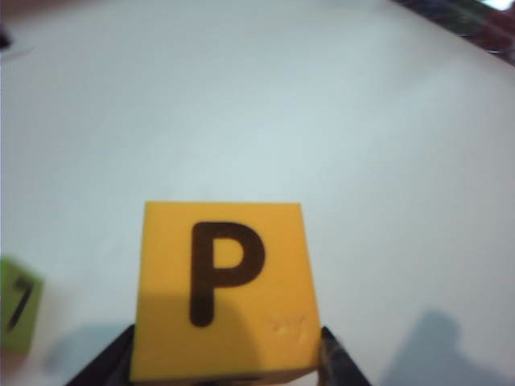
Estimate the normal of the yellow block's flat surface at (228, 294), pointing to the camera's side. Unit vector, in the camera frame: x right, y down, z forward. (0.17, -0.43, -0.89)
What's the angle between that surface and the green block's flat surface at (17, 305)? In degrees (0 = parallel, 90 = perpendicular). 86 degrees.
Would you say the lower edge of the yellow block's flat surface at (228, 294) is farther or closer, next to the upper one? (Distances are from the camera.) Closer.
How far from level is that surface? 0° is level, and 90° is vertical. 6 degrees.
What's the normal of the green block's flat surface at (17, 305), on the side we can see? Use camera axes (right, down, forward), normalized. (0.99, -0.04, 0.12)
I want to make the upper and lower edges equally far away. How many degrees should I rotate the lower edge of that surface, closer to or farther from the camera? 0 degrees.
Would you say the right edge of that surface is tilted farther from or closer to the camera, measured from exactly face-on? Farther.
